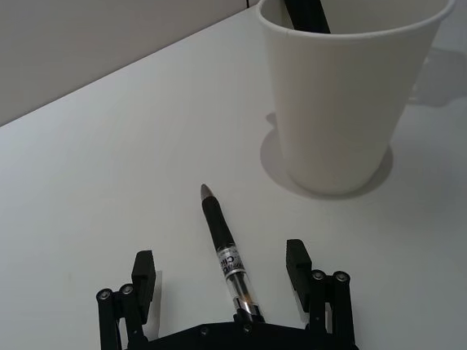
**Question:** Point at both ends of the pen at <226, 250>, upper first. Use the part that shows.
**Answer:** <201, 185> and <254, 325>

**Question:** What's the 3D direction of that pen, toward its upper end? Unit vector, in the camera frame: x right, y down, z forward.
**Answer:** (-0.34, -0.69, 0.64)

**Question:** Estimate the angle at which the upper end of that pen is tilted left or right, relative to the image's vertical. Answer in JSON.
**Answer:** {"direction": "left", "degrees": 21}

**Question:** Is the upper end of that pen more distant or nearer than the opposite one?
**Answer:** more distant

